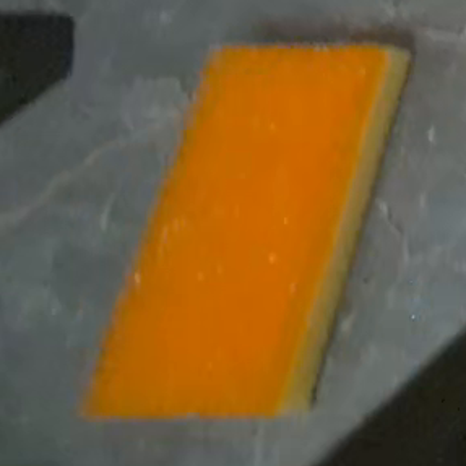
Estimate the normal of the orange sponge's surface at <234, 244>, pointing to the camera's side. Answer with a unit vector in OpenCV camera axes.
x=-0.58, y=-0.09, z=-0.81
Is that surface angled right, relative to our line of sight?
no
